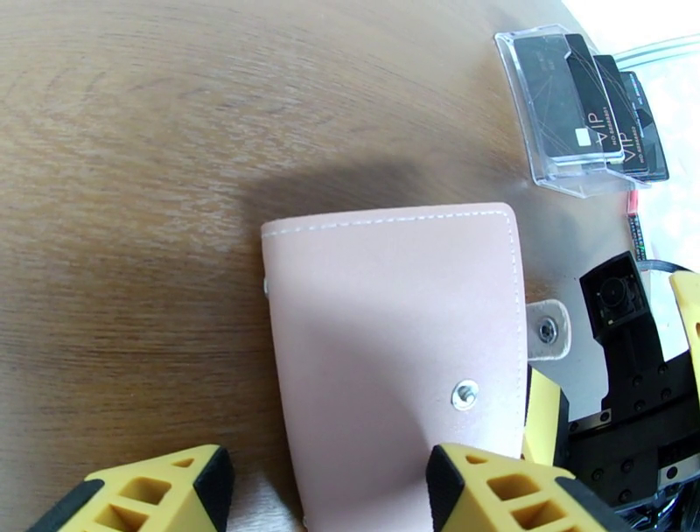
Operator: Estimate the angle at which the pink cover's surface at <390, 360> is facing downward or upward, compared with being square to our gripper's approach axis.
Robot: 27° upward.
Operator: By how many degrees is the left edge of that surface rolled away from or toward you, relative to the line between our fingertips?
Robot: 8° toward me.
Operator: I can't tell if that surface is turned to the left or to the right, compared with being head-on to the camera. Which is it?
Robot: To the right.
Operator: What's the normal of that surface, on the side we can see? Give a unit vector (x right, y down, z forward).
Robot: [0.18, -0.03, -0.98]
